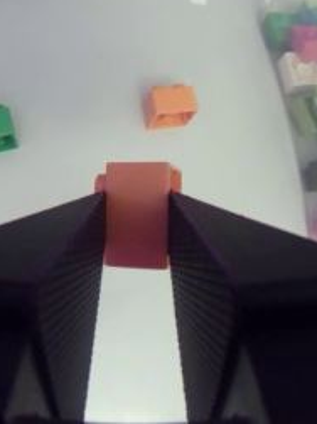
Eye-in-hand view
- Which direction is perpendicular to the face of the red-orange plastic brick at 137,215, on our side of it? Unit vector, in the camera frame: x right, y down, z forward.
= [-0.03, 0.14, -0.99]
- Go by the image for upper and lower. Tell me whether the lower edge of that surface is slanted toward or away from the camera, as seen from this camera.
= away
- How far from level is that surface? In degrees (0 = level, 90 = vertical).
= 23°
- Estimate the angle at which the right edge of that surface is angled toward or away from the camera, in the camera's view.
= 5° toward
